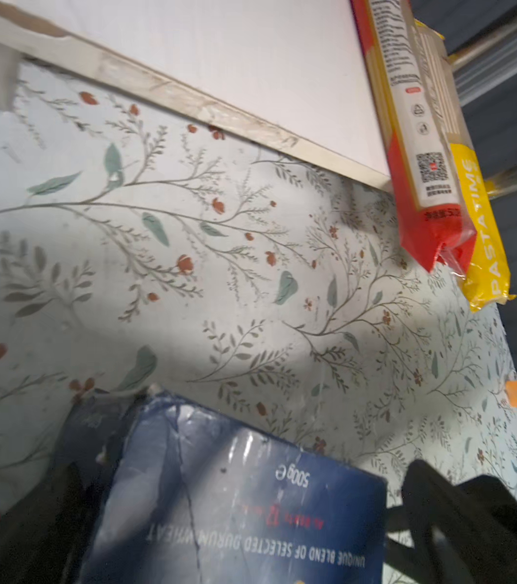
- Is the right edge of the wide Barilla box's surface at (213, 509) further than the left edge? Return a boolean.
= true
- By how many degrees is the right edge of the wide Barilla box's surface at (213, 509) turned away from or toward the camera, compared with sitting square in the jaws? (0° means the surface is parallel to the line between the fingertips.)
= 39 deg away
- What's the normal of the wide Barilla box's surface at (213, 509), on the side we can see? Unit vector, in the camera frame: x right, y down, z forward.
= (0.68, -0.13, -0.72)
